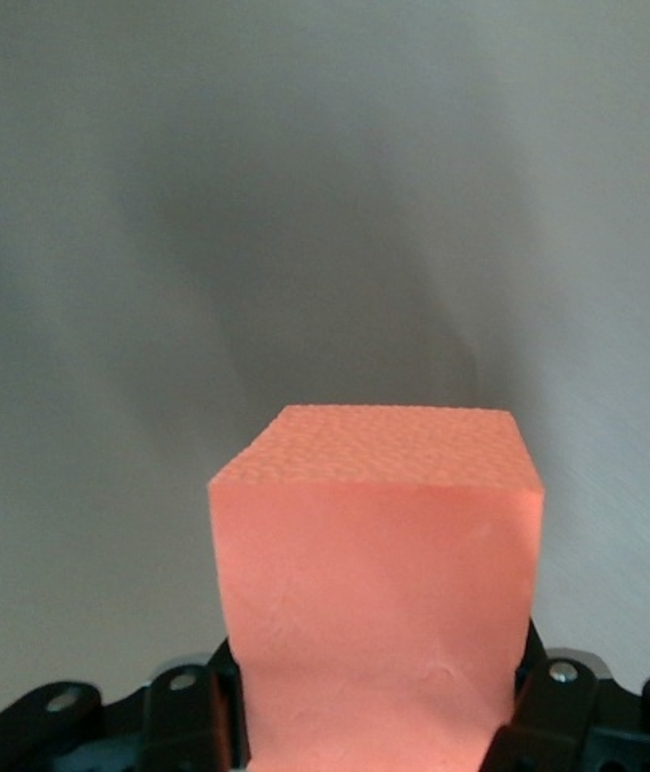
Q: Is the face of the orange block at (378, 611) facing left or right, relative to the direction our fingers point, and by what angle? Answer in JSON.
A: {"direction": "left", "degrees": 1}
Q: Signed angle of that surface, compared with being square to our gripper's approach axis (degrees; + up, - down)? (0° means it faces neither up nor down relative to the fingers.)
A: -6
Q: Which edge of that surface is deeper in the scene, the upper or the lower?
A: Lower
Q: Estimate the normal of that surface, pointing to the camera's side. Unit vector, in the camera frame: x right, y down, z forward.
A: x=-0.16, y=0.22, z=-0.96
